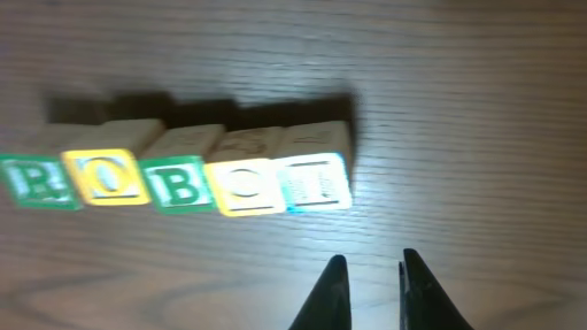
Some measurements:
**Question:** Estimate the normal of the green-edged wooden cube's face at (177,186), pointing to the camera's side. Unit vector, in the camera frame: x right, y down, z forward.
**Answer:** (-0.21, 0.56, -0.80)

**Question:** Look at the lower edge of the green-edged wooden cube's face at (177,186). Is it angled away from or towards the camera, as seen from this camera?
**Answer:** away from the camera

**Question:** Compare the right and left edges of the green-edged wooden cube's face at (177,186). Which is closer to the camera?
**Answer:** the right edge

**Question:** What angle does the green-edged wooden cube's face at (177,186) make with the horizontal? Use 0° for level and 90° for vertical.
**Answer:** 3 degrees

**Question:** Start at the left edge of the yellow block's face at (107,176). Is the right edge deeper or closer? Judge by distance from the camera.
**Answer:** closer

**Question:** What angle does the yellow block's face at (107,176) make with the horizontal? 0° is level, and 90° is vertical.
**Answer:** 2 degrees

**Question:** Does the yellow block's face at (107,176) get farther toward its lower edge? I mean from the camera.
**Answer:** yes

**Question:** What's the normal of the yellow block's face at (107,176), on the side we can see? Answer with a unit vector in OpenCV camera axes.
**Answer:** (-0.20, 0.55, -0.81)

